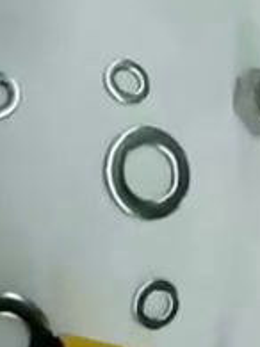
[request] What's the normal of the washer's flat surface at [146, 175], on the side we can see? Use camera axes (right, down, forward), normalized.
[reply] (0.35, -0.21, -0.91)
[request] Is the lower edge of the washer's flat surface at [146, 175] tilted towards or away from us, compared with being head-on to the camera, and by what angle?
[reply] Towards us by 13 degrees.
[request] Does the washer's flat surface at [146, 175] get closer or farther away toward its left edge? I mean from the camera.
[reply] Closer.
